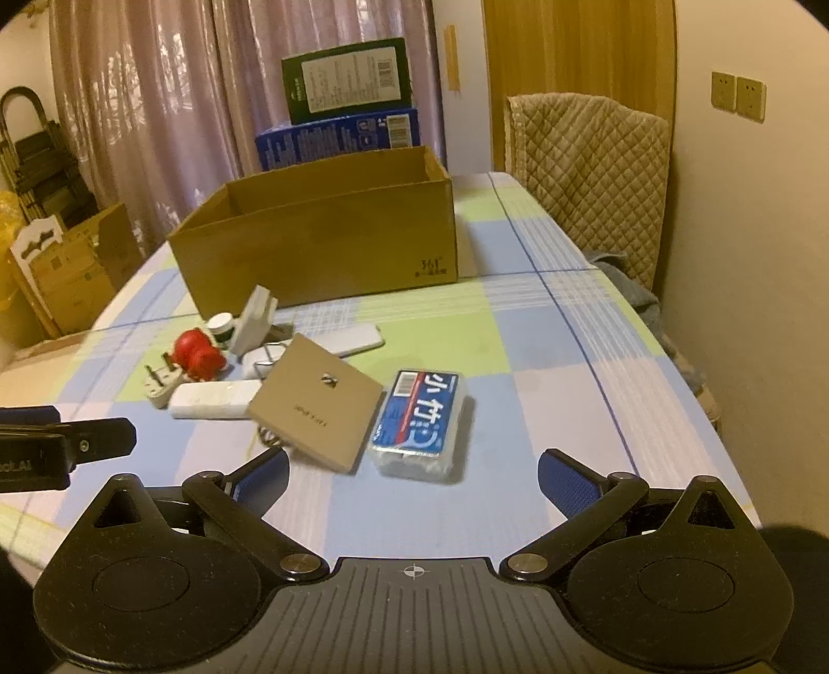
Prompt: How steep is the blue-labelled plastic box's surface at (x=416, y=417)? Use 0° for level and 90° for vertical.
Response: 5°

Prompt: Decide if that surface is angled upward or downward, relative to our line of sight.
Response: upward

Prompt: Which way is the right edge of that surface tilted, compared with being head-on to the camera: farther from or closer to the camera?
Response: closer to the camera

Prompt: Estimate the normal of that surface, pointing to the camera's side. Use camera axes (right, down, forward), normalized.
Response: (-0.16, -0.75, -0.65)

